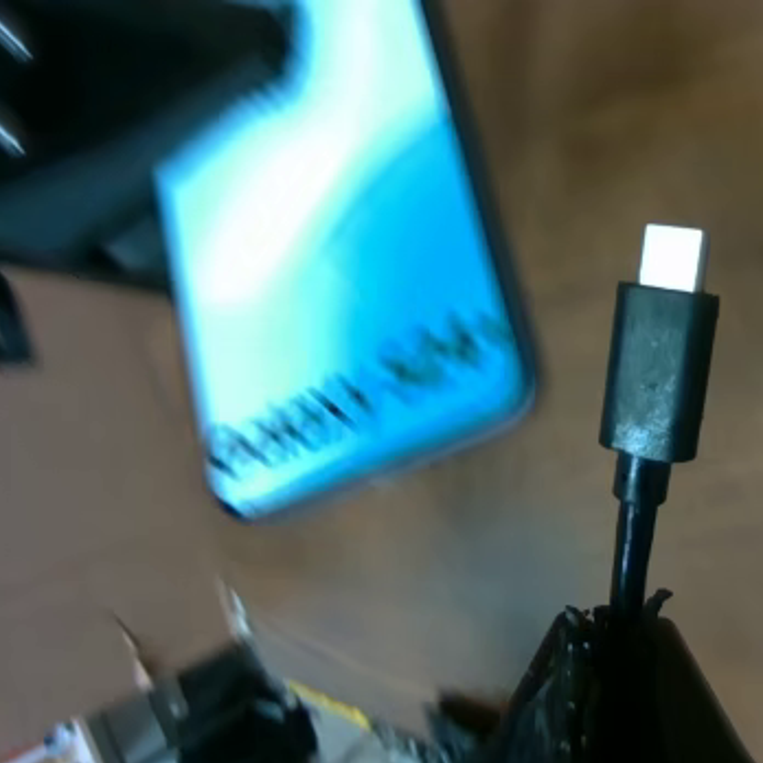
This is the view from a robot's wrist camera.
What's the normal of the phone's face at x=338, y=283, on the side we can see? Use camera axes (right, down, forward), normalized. [-0.66, -0.06, -0.75]
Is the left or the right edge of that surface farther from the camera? Left
